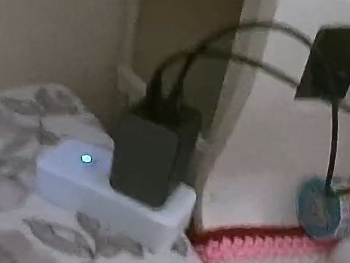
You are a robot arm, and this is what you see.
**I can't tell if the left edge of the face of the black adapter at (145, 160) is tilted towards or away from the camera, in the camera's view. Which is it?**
away

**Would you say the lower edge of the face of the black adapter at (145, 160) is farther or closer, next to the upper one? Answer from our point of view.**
farther

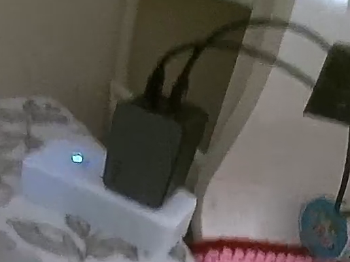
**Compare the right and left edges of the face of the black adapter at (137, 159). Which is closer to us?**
right

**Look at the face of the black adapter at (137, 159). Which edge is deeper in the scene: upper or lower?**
lower

